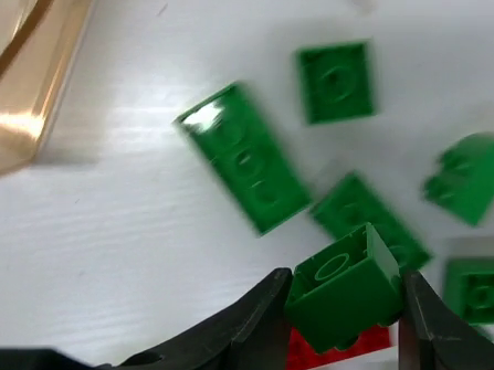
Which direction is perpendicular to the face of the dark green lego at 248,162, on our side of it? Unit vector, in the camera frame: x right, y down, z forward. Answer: [-0.05, 0.16, -0.99]
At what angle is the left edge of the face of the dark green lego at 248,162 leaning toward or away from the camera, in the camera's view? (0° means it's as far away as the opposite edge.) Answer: Away by 3 deg.
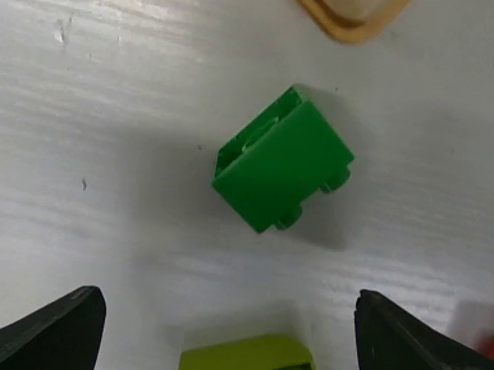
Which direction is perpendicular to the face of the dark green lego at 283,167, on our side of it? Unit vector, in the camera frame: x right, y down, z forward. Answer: [0.00, 0.31, -0.95]
